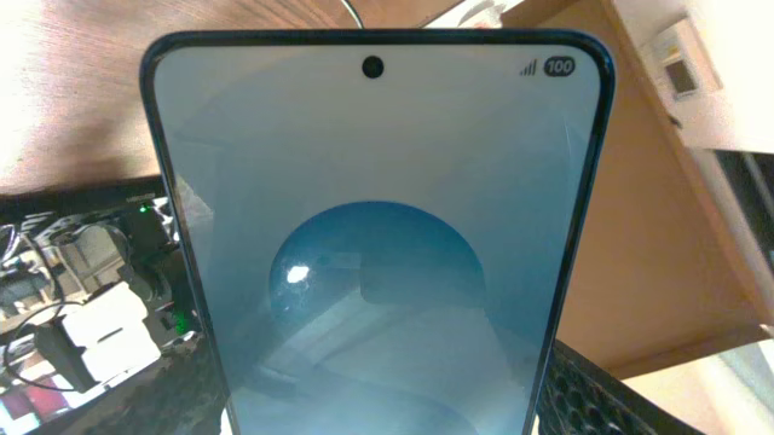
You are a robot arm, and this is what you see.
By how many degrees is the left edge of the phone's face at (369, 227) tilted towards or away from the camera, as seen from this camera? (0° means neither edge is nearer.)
3 degrees away from the camera

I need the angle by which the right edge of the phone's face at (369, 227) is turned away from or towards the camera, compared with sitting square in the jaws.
0 degrees

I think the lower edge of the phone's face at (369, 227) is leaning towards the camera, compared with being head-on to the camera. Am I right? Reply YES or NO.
NO

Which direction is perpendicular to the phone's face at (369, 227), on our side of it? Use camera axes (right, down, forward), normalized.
(-0.01, 0.40, -0.92)

